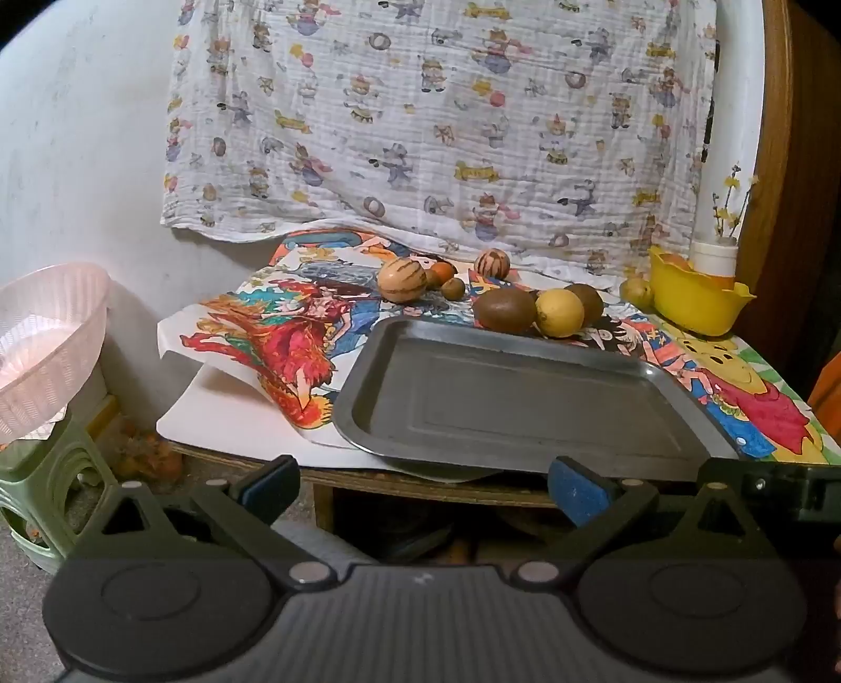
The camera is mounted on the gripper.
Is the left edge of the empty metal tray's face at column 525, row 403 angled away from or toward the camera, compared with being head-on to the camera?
Toward the camera

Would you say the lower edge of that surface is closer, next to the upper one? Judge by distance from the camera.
Yep

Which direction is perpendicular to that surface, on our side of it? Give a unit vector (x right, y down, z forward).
x=0.14, y=-0.89, z=-0.42

